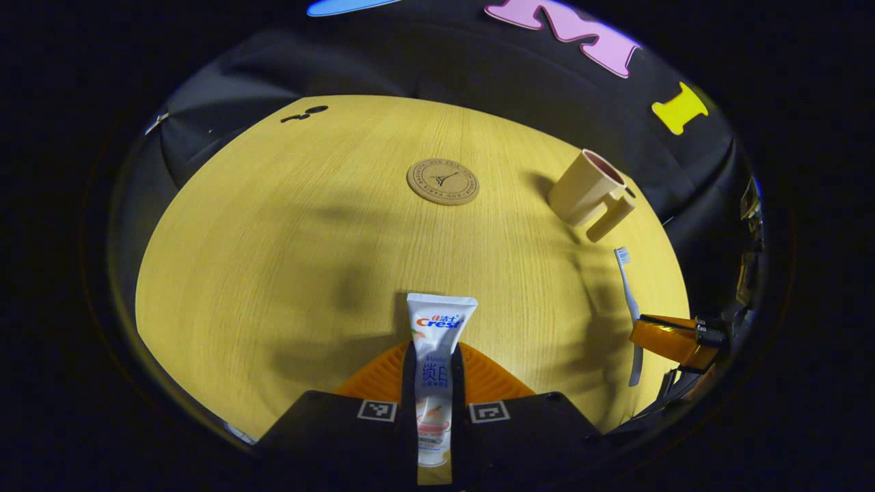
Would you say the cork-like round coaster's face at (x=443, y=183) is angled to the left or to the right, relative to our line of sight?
to the right
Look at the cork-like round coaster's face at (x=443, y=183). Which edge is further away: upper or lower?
the upper edge
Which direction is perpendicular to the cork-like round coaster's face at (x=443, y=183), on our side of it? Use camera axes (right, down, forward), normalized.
x=0.21, y=-0.49, z=-0.84
